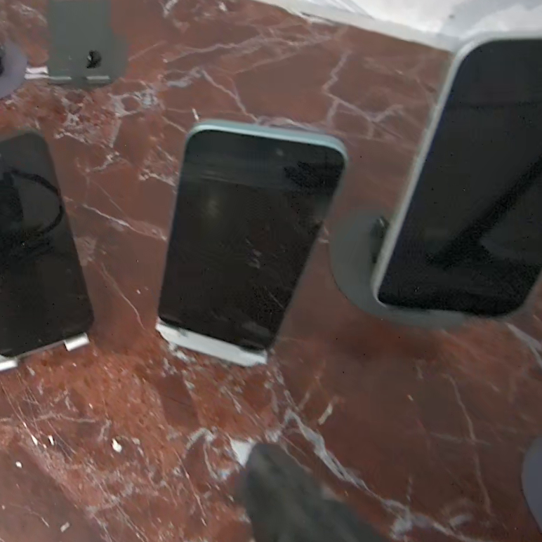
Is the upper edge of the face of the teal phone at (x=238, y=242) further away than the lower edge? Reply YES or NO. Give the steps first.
Normal (right, down, forward): (-0.05, 0.69, -0.72)
Result: NO
